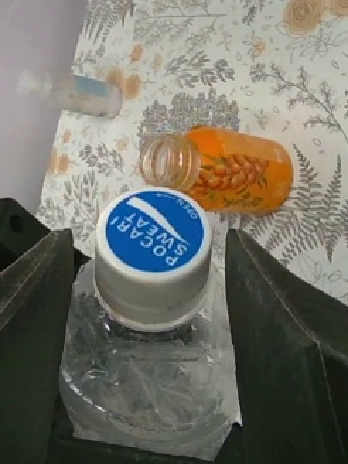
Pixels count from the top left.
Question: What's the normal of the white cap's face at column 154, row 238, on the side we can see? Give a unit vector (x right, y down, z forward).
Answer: x=0.02, y=-0.52, z=-0.85

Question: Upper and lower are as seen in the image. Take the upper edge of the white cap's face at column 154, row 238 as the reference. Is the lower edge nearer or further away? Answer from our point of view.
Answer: nearer

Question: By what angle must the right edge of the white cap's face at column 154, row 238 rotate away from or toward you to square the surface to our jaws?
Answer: turn it away from me by 1 degree

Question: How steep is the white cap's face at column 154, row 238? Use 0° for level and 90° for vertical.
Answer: 57 degrees

